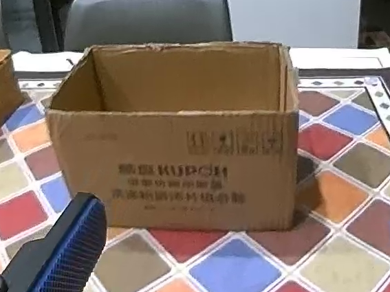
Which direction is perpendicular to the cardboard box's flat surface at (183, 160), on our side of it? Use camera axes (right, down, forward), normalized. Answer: (-0.12, 0.61, -0.78)
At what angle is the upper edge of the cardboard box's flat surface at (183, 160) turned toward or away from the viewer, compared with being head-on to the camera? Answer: 40 degrees toward
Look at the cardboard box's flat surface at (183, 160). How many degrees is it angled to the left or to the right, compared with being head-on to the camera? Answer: 11 degrees left
